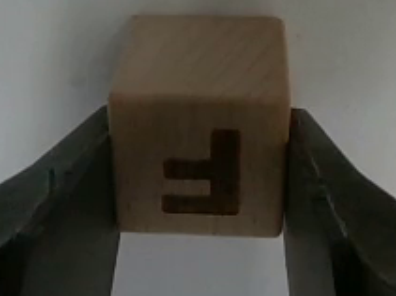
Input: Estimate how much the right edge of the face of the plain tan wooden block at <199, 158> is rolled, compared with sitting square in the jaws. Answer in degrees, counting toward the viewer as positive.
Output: 1
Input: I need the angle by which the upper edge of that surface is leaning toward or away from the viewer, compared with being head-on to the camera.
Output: Toward by 36°
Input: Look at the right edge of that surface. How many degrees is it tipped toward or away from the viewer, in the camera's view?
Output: Toward by 4°
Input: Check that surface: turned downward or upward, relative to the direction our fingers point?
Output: Up
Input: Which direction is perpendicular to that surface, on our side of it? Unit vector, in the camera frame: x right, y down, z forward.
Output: (-0.06, 0.57, -0.82)
